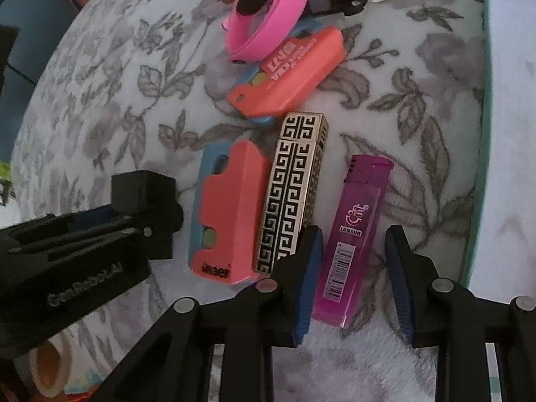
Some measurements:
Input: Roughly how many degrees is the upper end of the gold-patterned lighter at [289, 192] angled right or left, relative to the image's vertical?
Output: 13° right.
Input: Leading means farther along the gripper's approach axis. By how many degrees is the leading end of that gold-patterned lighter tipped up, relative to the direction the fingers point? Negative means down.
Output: 59
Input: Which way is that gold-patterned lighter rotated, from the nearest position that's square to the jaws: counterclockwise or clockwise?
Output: Clockwise.
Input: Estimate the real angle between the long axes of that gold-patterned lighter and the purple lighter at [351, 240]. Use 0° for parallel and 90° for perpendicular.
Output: 4°.
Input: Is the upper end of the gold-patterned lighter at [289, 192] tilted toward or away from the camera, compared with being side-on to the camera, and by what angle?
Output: 7° away from the camera.
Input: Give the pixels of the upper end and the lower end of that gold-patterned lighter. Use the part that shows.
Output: [311, 110] and [271, 275]
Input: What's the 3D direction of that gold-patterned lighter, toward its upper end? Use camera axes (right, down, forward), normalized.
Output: (0.25, -0.97, 0.07)
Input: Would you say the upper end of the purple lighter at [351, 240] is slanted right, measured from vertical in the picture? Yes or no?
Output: Yes.
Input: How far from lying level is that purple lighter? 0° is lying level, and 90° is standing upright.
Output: 2°.
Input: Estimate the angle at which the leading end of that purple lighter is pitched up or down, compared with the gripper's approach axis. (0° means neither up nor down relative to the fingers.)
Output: 58° up.
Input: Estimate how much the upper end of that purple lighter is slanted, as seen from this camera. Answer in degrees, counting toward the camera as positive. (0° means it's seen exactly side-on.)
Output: -1
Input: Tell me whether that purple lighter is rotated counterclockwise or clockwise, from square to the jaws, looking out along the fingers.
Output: Clockwise.
